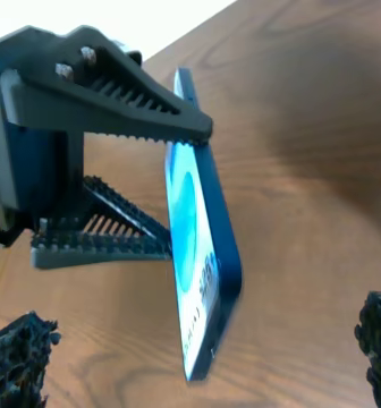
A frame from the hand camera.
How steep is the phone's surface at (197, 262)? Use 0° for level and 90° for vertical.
35 degrees
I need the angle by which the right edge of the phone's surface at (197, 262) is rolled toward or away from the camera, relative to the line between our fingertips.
79 degrees toward
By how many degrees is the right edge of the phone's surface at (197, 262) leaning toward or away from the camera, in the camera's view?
78 degrees toward
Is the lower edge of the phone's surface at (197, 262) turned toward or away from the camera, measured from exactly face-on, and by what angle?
3 degrees toward
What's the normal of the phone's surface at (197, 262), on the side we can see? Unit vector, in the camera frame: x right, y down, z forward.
x=-0.98, y=-0.04, z=-0.19
